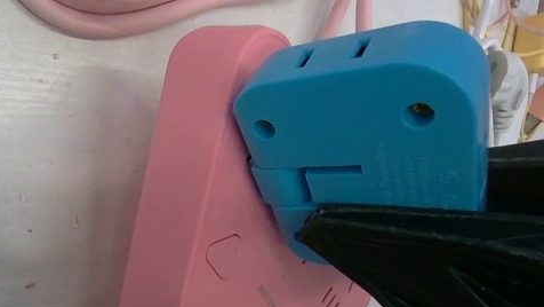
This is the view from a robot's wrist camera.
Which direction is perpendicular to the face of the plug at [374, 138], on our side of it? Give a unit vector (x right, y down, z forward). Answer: x=-0.37, y=0.63, z=-0.68
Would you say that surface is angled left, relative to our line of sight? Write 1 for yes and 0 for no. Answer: 1
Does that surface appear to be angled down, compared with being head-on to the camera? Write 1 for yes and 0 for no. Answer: 1
